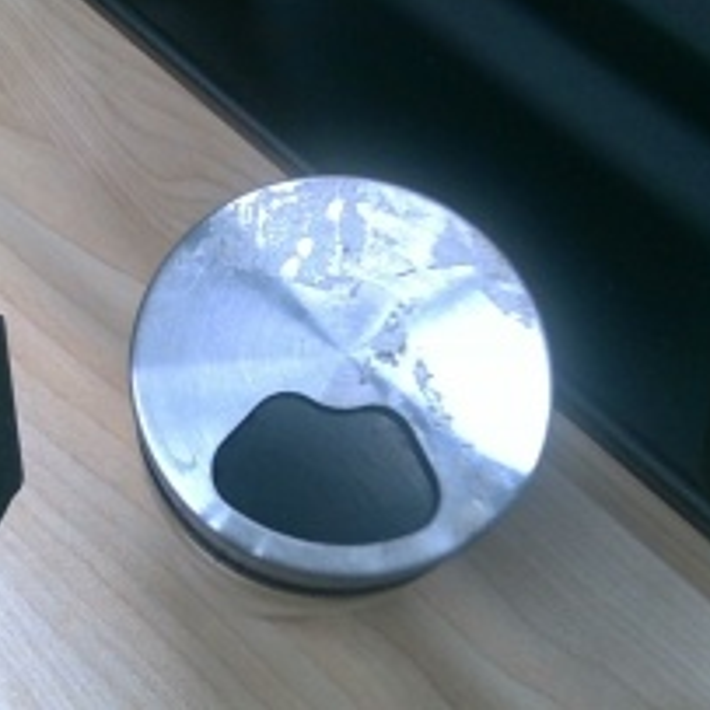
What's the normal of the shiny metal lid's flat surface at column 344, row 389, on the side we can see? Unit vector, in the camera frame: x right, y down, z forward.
[0.03, -0.29, -0.96]

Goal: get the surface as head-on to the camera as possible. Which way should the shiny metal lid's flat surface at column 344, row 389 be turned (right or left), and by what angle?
Turn it left by 1 degree

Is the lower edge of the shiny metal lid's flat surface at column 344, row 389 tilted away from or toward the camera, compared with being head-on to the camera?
Toward

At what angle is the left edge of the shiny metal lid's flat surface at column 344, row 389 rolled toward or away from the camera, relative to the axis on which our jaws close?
Away by 3 degrees

